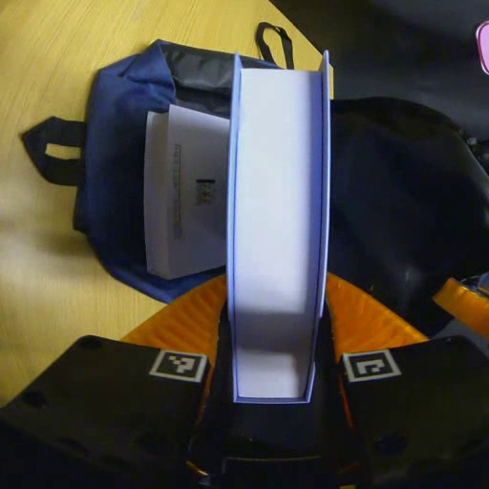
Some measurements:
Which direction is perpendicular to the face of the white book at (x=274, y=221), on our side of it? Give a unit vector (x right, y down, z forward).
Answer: [-0.12, 0.19, -0.97]
